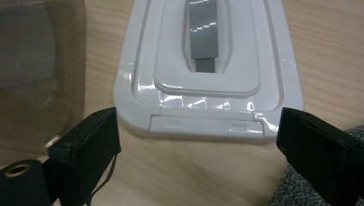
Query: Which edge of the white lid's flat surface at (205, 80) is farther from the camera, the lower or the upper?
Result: the upper edge
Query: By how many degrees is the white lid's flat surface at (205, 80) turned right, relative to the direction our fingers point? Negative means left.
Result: 2
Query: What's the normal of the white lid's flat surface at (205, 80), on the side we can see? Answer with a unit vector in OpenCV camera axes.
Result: (0.04, -0.44, -0.90)
